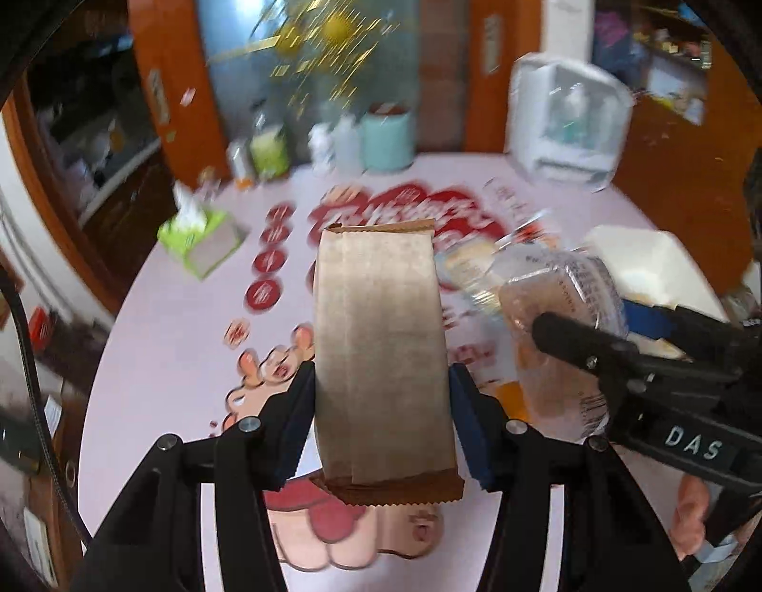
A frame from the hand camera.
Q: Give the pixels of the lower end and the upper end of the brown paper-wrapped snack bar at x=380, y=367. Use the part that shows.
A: x=392, y=508 and x=369, y=224
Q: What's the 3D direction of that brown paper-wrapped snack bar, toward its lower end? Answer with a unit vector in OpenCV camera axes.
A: x=0.08, y=0.93, z=-0.37
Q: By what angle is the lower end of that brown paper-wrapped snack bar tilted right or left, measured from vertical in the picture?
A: Right by 5 degrees.
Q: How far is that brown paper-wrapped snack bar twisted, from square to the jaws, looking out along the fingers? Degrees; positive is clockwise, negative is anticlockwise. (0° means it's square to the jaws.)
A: -6
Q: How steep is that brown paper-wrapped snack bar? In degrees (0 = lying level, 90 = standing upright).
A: 19 degrees.
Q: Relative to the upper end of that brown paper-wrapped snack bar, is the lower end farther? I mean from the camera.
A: No.
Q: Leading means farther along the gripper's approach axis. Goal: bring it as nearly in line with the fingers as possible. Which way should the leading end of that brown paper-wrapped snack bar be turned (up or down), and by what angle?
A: Turn it down by 53 degrees.
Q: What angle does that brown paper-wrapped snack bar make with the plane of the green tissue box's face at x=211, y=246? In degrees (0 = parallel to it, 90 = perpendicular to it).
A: 35 degrees.
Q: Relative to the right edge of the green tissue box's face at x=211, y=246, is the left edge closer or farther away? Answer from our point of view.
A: Closer.
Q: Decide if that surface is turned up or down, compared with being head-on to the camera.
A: Down.
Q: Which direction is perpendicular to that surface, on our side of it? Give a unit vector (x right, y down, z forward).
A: x=0.83, y=0.40, z=-0.38
